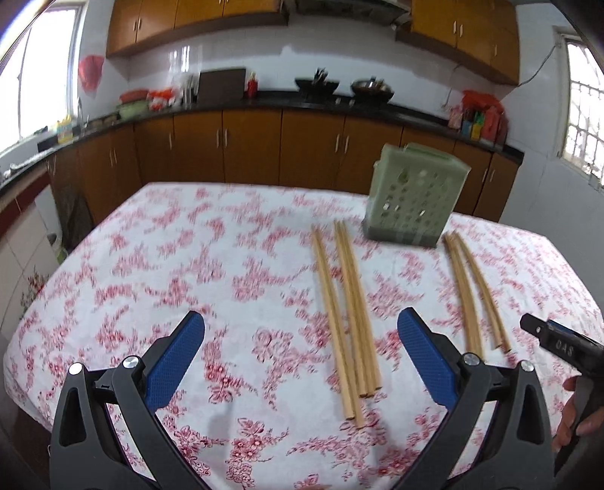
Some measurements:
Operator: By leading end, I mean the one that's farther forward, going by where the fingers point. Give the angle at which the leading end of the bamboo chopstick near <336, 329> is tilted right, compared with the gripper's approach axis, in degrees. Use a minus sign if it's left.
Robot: -4
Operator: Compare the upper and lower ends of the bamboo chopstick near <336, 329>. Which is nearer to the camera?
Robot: lower
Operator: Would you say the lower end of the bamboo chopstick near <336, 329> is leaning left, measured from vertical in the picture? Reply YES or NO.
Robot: NO
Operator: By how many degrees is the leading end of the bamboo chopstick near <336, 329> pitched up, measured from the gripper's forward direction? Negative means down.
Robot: 21
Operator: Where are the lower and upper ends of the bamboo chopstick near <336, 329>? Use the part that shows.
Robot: <355, 428> and <314, 228>
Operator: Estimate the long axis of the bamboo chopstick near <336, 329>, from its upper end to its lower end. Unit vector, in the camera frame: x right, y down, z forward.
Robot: (0.08, 0.60, -0.80)
